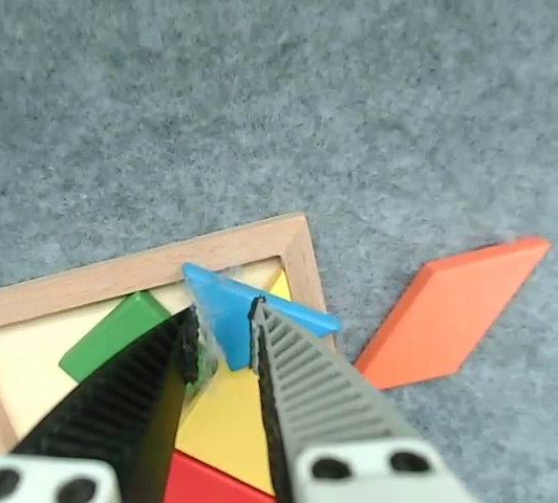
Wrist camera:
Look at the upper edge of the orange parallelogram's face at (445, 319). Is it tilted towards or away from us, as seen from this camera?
Towards us.
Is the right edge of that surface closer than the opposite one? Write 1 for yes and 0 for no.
0
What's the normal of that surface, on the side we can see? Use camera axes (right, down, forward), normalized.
x=0.09, y=0.24, z=-0.97
